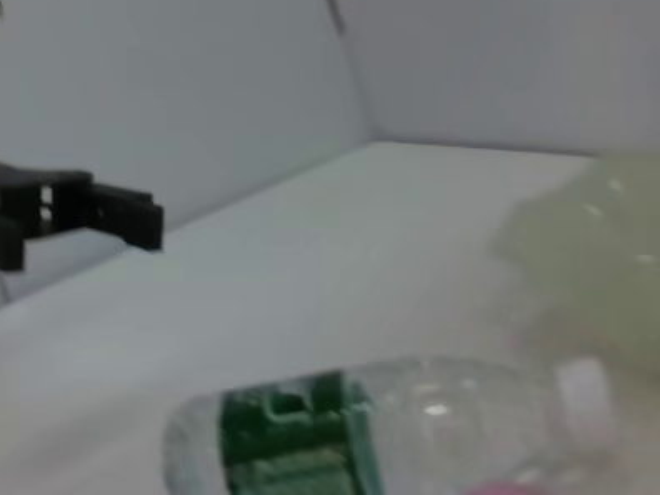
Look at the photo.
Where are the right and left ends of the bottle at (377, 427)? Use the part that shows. (613, 410) and (161, 442)
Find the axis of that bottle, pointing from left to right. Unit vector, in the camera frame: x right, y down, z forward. x=0.99, y=-0.13, z=-0.08
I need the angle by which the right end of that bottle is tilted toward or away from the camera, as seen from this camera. 3° toward.
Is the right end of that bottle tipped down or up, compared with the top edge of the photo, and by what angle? 4° up.
